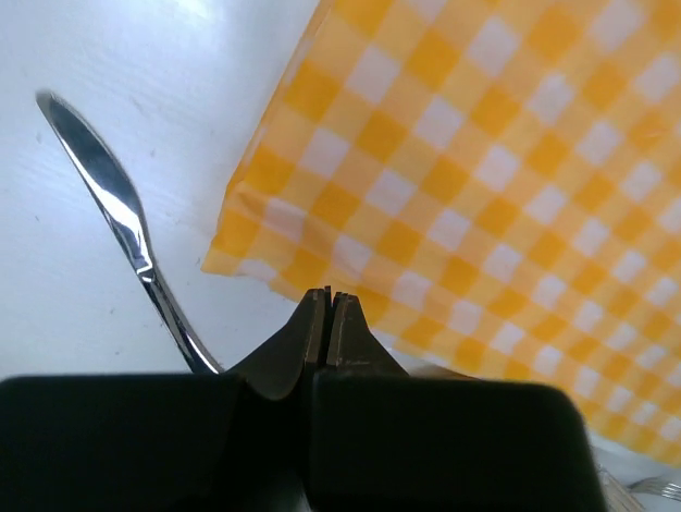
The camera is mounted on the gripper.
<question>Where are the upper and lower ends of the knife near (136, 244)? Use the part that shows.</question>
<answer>(56, 86) and (206, 381)</answer>
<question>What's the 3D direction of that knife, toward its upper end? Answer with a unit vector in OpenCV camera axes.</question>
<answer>[-0.21, -0.85, -0.49]</answer>
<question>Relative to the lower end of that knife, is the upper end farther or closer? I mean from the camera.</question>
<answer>closer</answer>
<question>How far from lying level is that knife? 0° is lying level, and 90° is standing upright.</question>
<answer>1 deg</answer>
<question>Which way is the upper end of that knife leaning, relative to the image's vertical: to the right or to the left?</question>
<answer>left</answer>
